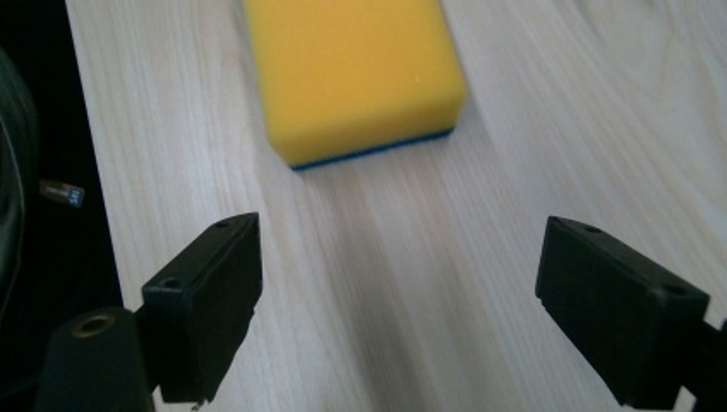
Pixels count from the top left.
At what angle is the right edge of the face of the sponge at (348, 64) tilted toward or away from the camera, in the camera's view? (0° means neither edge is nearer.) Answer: toward the camera by 7 degrees
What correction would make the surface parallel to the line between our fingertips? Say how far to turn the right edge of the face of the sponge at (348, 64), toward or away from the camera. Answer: turn it away from the camera by 4 degrees
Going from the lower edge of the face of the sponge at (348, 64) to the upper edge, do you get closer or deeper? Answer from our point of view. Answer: deeper
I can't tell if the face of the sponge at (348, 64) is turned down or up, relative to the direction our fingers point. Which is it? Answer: up
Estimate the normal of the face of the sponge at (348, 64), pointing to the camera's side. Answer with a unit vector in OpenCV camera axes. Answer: x=-0.06, y=-0.19, z=-0.98
